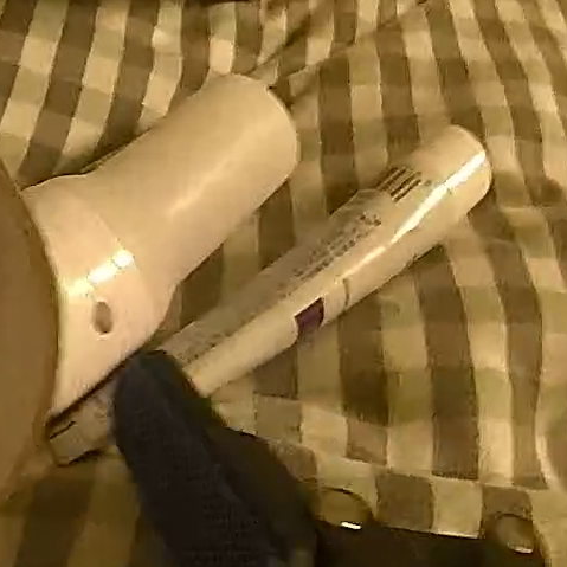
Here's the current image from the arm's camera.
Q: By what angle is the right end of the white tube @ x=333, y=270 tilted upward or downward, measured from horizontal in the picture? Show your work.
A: Ends: right x=481, y=144; left x=171, y=380
Result: 37 degrees upward
